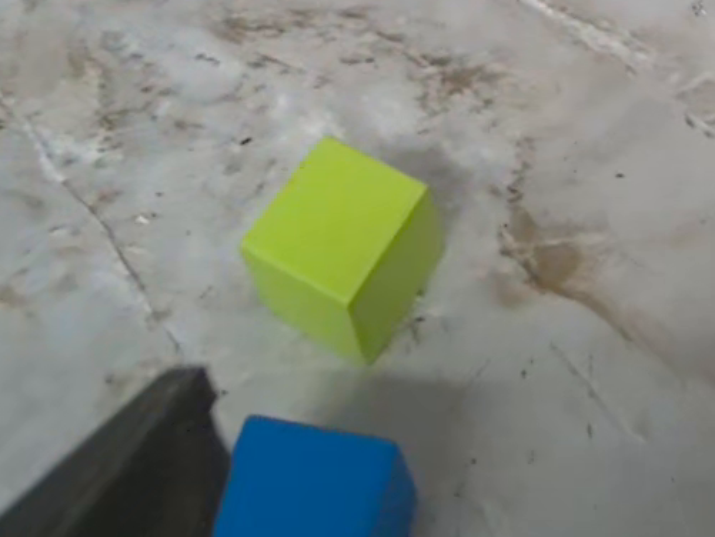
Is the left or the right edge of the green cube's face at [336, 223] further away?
The left edge
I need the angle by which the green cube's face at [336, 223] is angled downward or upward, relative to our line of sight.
32° upward
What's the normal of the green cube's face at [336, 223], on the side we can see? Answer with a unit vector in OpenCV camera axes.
(-0.22, -0.48, -0.85)
